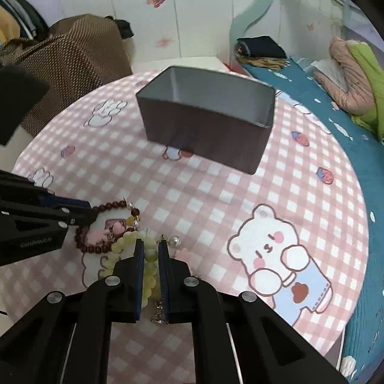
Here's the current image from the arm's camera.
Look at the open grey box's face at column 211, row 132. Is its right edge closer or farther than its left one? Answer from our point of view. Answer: closer
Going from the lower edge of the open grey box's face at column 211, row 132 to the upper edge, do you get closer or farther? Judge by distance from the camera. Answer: closer
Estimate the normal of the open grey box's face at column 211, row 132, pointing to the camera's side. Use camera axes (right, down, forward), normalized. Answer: x=-0.42, y=0.78, z=-0.46
